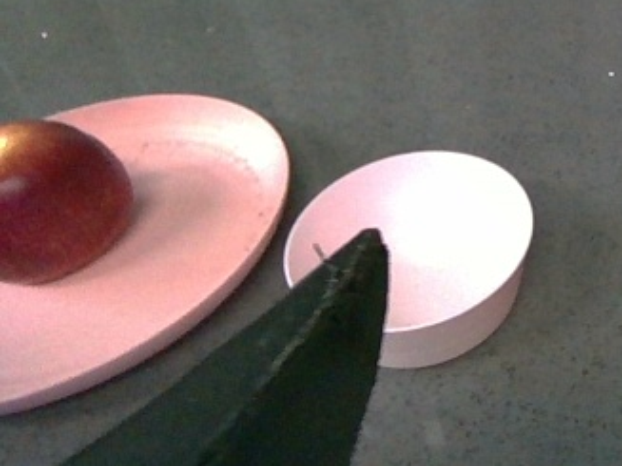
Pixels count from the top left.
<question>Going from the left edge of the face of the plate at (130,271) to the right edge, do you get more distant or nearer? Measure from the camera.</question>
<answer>nearer</answer>
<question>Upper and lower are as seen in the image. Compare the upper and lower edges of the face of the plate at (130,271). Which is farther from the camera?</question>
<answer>upper</answer>
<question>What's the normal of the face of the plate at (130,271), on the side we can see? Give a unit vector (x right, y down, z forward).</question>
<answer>x=-0.24, y=-0.73, z=-0.64</answer>
